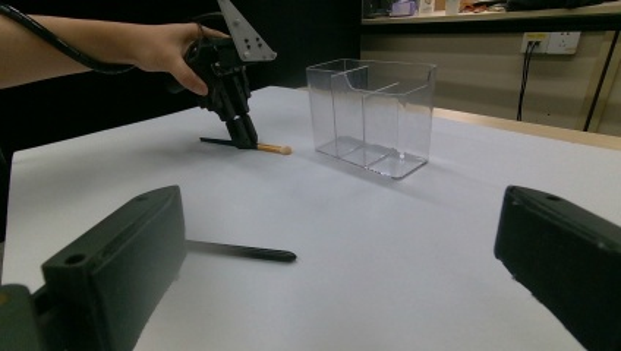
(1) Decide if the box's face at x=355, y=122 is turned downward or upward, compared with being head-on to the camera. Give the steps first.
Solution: Normal (right, down, forward): (-0.75, 0.39, -0.54)
Result: downward
